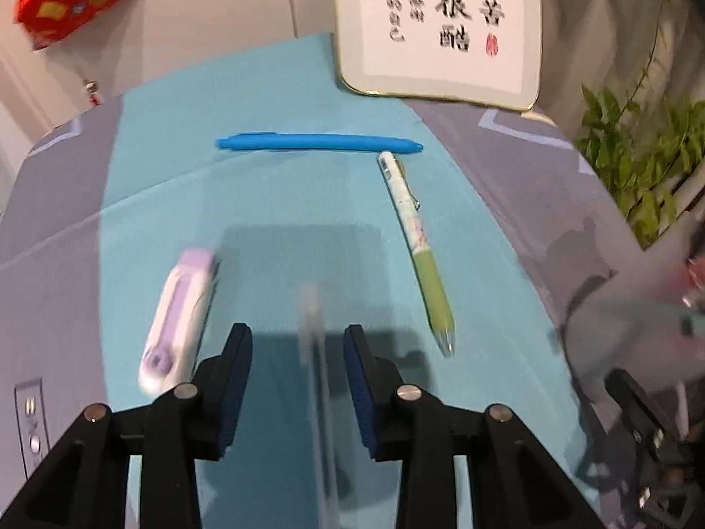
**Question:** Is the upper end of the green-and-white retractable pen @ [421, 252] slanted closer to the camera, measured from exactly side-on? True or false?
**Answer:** false

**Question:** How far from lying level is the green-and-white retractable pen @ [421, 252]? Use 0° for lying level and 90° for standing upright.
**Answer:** 0°

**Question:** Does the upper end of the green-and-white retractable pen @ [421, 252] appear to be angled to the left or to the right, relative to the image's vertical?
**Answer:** left

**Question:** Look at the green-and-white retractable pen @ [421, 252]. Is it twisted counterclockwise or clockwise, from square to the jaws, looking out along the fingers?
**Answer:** CCW

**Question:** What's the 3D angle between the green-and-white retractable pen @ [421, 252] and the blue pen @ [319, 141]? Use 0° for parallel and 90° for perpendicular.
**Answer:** 78°

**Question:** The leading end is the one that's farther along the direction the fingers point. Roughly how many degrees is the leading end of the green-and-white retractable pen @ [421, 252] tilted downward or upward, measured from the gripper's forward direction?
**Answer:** up by 47°

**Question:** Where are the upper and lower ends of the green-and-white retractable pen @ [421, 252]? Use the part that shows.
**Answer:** [384, 151] and [449, 356]

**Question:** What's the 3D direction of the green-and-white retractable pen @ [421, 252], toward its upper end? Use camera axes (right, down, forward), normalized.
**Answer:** [-0.19, -0.89, 0.41]

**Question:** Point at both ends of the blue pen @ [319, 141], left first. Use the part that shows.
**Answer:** [216, 143] and [422, 149]

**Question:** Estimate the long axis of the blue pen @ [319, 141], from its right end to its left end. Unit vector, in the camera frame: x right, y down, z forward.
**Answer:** [-1.00, -0.05, -0.07]

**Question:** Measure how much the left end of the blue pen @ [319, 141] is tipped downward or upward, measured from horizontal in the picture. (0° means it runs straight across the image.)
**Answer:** up by 2°

